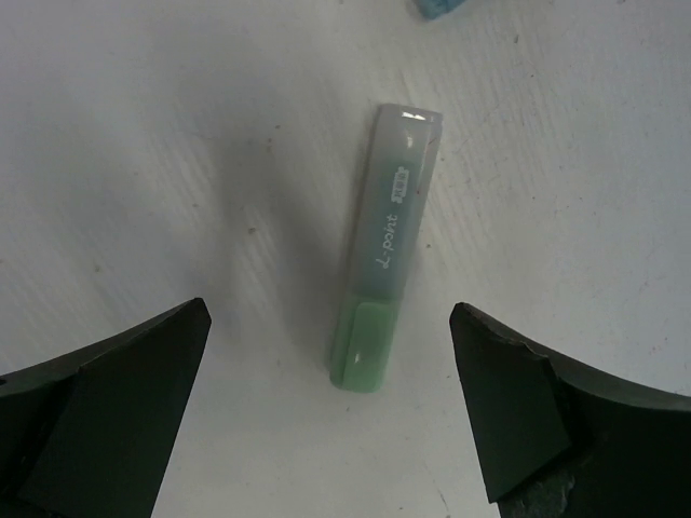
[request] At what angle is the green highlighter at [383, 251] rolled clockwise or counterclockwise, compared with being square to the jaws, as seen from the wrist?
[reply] 15° clockwise
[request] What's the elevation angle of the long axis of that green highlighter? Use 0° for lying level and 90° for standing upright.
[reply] 7°
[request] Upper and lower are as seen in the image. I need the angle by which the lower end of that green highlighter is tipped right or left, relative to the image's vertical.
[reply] 13° left
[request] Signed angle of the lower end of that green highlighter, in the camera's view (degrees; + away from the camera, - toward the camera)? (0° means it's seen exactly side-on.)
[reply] 8
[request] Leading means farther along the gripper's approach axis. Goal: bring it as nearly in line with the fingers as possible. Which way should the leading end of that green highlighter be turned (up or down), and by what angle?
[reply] turn it 50° down
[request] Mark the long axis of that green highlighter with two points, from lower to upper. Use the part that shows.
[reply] [350, 390] and [415, 108]
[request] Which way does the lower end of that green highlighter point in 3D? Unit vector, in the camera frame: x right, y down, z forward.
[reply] x=-0.21, y=0.96, z=0.16
